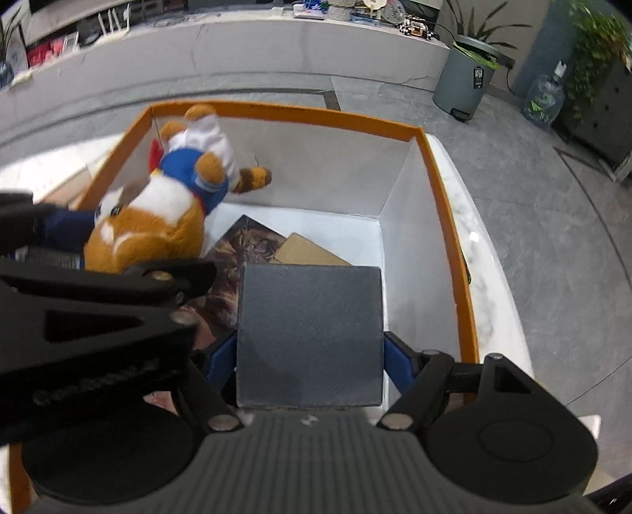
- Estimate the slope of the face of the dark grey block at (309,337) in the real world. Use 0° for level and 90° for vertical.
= 11°
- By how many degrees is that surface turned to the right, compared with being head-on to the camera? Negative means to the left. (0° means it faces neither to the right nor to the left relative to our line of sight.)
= 3
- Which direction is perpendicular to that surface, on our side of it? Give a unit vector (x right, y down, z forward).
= [0.08, -0.34, -0.94]
